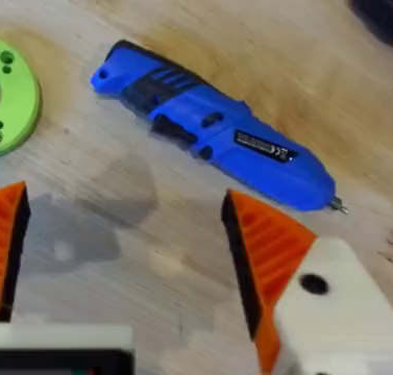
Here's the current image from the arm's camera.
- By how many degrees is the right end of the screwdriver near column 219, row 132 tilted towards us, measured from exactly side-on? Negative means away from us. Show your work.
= Ends: right column 343, row 217; left column 106, row 53
Axis, left to right (right, down, forward): (0.80, 0.55, 0.24)
Result: -14
